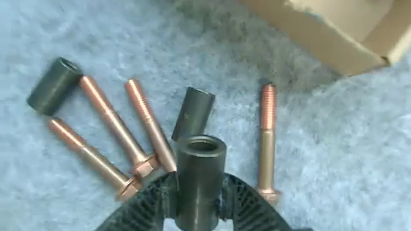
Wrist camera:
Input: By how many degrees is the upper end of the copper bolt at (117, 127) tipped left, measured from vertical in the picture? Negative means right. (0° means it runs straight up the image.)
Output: 35
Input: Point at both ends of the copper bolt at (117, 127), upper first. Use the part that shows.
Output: (82, 77) and (150, 173)
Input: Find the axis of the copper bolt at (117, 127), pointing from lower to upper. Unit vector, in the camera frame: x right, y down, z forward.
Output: [-0.57, -0.82, 0.06]
